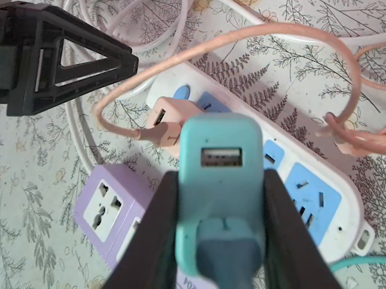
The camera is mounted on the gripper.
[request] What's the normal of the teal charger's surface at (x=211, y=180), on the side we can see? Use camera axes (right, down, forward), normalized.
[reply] [-0.10, 0.12, -0.99]
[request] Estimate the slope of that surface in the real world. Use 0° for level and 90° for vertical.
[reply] 26 deg.
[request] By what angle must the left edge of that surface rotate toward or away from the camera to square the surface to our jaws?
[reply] Turn it 1 deg toward the camera.
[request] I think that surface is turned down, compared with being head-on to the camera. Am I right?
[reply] Yep.
